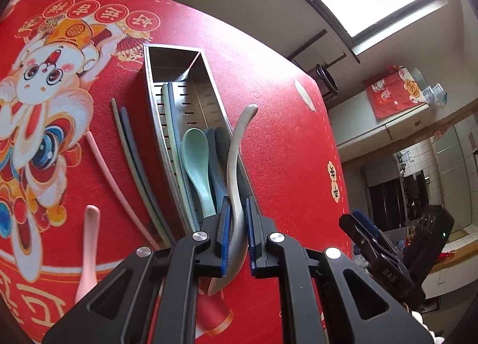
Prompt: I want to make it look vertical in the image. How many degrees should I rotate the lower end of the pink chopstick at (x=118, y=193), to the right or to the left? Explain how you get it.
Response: Ends: lower (x=158, y=249); upper (x=87, y=131)
Result: Turn it 31 deg to the left

